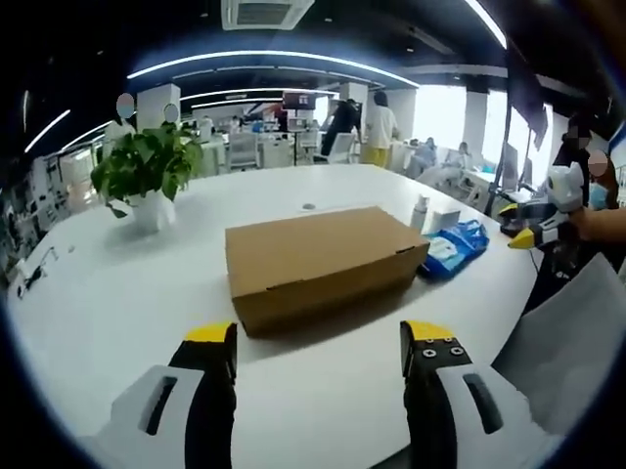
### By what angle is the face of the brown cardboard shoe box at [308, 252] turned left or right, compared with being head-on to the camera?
1 degree right

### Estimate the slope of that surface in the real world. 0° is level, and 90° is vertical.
2 degrees

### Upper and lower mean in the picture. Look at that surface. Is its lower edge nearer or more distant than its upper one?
nearer

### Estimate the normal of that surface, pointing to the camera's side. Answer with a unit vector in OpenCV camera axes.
x=0.02, y=-0.85, z=-0.53

